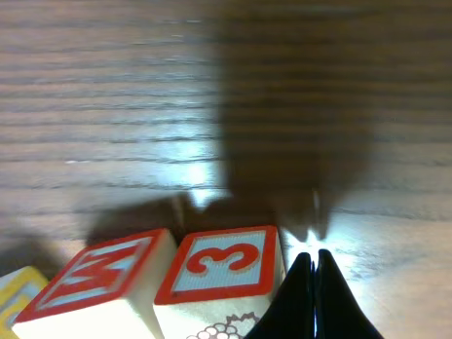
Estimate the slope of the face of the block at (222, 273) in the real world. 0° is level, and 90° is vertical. 88 deg.
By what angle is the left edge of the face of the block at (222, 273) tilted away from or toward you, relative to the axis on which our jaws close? Away by 7 deg.
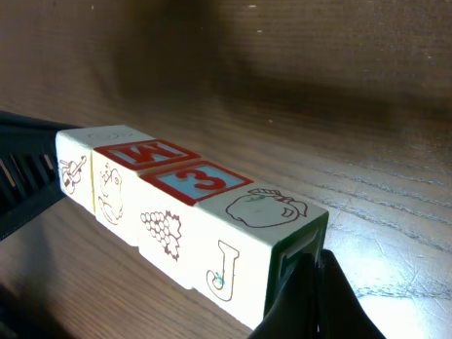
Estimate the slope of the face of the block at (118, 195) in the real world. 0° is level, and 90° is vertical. 6 deg.
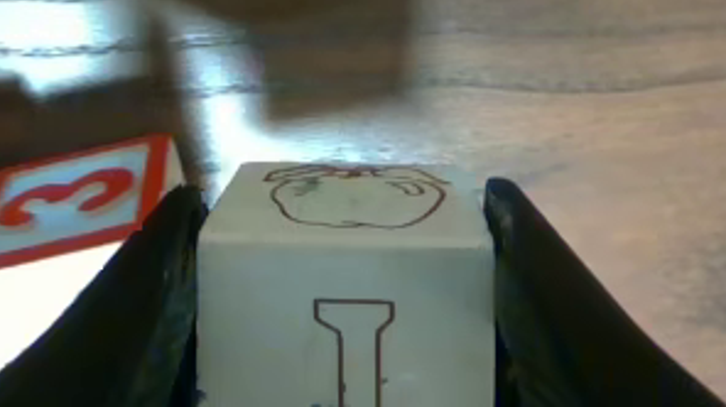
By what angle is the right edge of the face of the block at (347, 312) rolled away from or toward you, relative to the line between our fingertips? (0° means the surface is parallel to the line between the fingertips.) 0 deg.
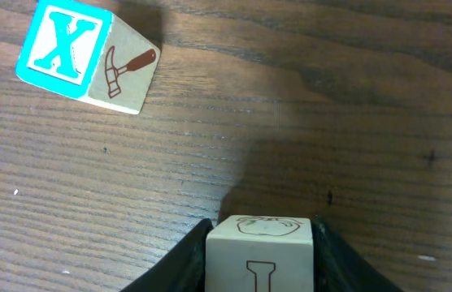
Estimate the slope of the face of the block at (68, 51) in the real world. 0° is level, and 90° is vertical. 2 deg.
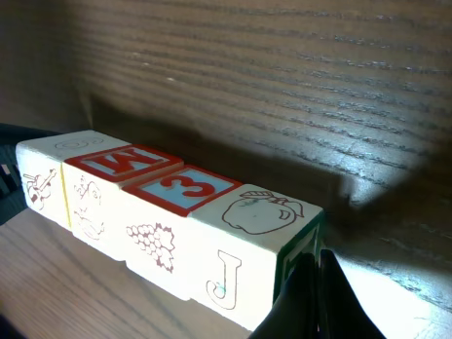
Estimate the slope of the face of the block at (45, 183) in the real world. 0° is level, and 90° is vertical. 2 deg.
